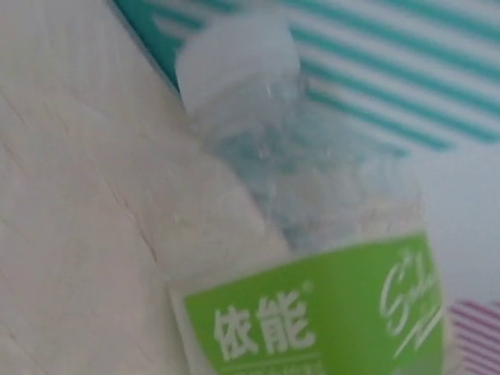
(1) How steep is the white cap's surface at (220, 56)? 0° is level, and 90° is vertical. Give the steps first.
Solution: Normal (right, down, forward): x=-0.27, y=-0.27, z=-0.92
Up: x=0.82, y=-0.08, z=-0.57
Result: 71 degrees
